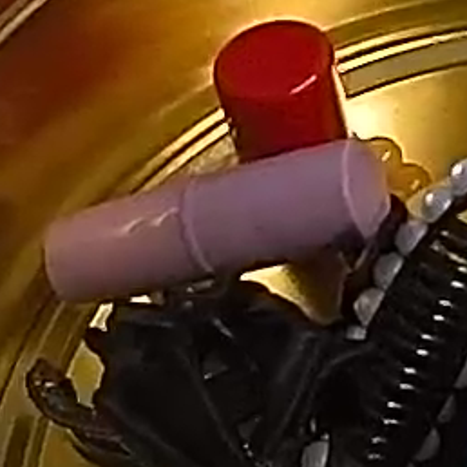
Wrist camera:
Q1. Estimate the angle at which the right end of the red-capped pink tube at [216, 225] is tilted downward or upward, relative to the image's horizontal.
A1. up by 14 degrees

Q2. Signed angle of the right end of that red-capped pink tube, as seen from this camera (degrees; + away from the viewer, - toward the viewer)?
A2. -28

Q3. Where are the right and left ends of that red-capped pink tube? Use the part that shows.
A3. [386, 185] and [46, 269]

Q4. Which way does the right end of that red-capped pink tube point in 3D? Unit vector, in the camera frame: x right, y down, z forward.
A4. (0.87, -0.20, -0.44)

